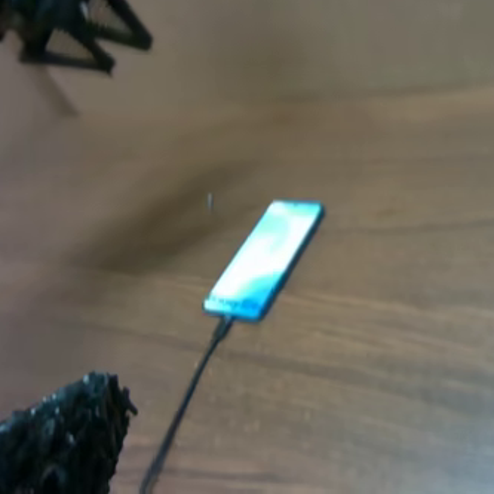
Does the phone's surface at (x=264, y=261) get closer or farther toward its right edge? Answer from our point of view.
Closer.
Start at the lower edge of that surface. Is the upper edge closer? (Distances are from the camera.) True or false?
False.
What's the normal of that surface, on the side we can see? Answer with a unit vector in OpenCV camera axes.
(-0.45, -0.67, -0.60)
